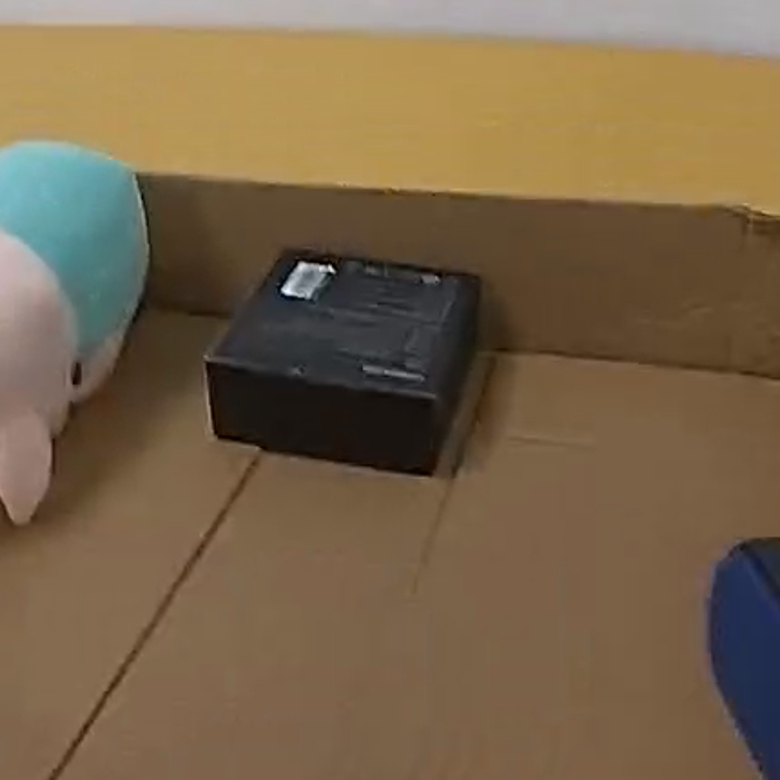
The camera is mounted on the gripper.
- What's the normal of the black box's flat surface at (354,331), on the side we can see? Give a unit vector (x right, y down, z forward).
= x=0.00, y=-0.78, z=-0.62
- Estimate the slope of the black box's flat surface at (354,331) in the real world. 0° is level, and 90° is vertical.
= 3°
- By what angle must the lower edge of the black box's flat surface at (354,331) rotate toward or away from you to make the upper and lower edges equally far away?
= turn it 55° away from me
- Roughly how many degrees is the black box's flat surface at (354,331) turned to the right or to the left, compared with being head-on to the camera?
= 1° left
